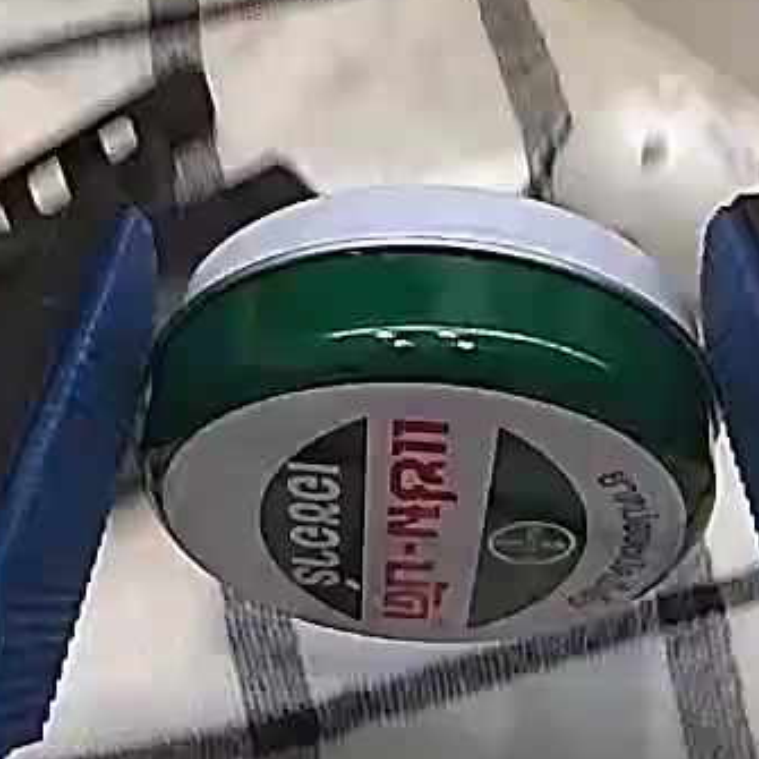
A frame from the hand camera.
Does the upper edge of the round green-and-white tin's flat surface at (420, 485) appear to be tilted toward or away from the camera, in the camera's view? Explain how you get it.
Normal (right, down, forward): x=-0.05, y=0.76, z=-0.64
Result: Toward the camera

